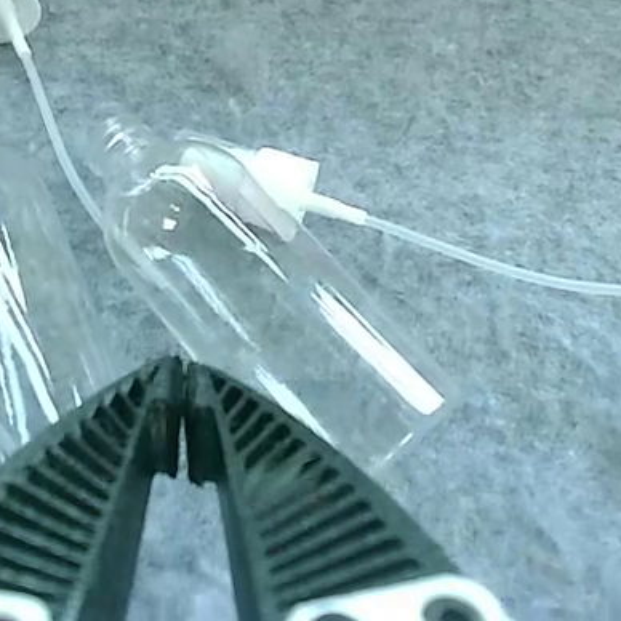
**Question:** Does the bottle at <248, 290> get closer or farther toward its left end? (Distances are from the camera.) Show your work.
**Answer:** Ends: left <84, 147>; right <419, 439>
Axis, right to left (right, down, forward): x=-0.76, y=-0.65, z=0.09
Result: farther

